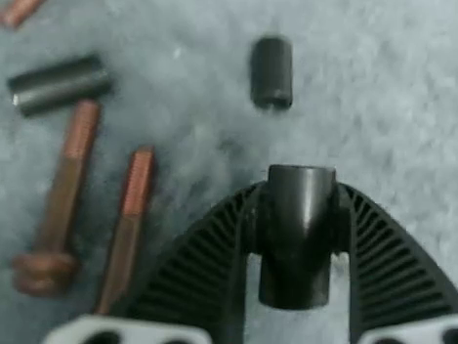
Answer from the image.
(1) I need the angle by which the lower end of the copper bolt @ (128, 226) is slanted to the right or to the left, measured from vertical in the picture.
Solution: 13 degrees left
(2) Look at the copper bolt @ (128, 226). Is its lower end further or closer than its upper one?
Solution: closer
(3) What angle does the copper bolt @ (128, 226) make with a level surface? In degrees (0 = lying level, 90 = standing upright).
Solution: 3 degrees
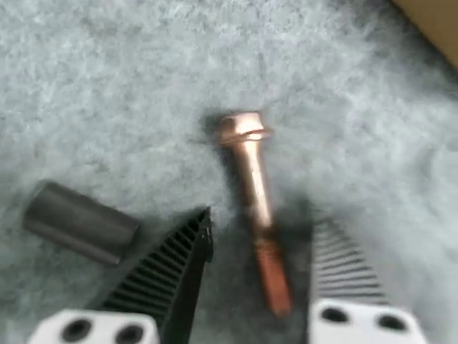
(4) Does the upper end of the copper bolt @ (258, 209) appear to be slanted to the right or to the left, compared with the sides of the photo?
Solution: left
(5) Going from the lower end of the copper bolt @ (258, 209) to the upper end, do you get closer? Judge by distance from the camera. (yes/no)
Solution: yes
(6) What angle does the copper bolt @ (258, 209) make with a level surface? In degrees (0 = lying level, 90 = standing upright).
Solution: 5 degrees
